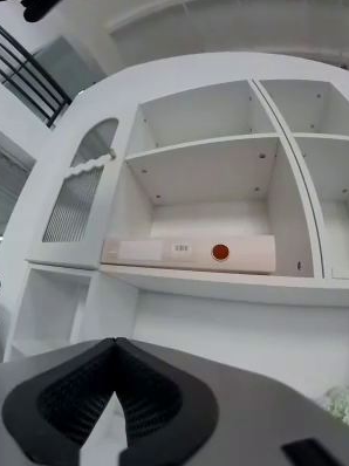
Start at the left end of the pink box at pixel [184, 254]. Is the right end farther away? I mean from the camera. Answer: nope
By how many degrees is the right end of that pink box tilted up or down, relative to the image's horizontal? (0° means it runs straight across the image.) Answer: down by 2°
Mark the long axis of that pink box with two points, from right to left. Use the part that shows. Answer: [276, 257] and [101, 252]
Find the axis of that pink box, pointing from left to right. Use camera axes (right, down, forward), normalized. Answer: x=0.97, y=-0.02, z=-0.24
